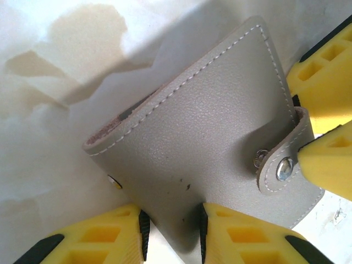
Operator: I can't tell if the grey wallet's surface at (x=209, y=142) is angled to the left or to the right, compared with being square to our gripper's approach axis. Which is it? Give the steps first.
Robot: Normal (right, down, forward): x=0.40, y=0.21, z=-0.89
Fingers: x=-0.01, y=-0.43, z=0.90
Result: Right.
